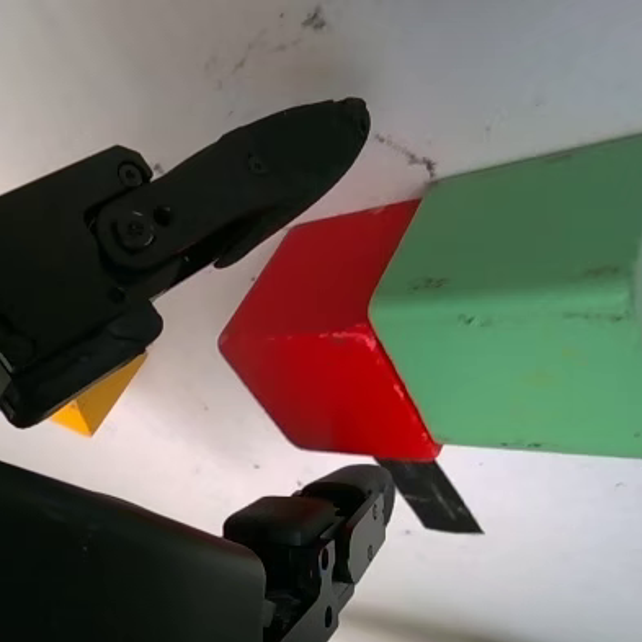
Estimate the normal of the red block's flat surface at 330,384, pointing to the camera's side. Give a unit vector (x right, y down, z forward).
(-0.39, 0.68, -0.62)

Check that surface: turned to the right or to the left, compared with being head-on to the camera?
Left

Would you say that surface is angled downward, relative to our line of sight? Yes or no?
Yes

